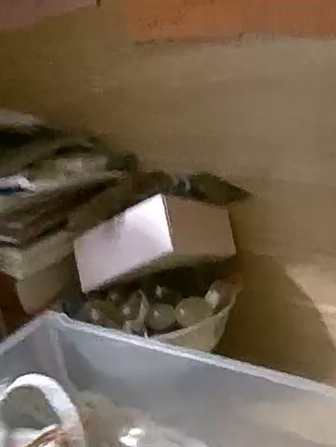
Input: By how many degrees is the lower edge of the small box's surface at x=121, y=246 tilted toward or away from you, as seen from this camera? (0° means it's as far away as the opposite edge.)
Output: 5 degrees away
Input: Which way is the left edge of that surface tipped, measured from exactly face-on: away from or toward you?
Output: away
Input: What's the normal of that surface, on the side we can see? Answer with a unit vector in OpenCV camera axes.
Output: x=-0.56, y=0.01, z=-0.83
